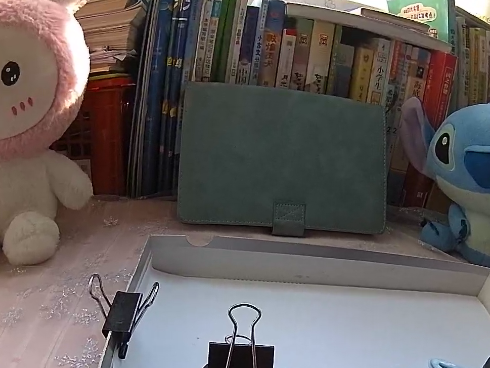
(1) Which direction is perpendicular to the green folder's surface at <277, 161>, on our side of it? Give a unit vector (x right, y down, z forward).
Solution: (0.13, -0.18, -0.97)
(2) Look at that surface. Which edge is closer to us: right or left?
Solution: the left edge
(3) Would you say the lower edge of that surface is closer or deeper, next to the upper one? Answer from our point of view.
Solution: closer
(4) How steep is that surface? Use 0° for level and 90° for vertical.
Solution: 60 degrees
